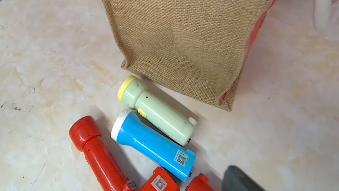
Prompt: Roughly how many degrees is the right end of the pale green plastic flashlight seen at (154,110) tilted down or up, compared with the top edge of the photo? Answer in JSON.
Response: {"direction": "down", "degrees": 40}

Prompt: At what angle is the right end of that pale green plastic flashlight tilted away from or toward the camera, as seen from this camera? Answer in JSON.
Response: {"direction": "toward", "degrees": 10}

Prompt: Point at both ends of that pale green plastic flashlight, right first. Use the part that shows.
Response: (189,139) and (122,83)

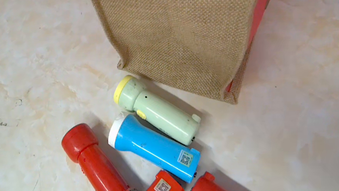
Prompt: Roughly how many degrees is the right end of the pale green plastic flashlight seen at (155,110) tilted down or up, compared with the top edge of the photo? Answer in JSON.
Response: {"direction": "down", "degrees": 34}

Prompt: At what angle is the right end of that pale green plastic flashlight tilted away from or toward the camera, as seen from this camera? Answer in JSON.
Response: {"direction": "toward", "degrees": 13}

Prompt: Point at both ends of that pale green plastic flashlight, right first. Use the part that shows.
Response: (194,137) and (118,85)

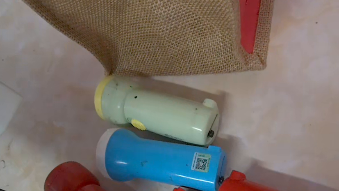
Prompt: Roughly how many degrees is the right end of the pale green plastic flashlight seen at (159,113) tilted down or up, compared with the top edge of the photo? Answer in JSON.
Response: {"direction": "down", "degrees": 18}

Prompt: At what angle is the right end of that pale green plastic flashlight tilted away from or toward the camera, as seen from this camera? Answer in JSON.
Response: {"direction": "toward", "degrees": 32}

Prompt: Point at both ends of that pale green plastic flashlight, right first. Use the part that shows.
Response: (217,132) and (95,93)

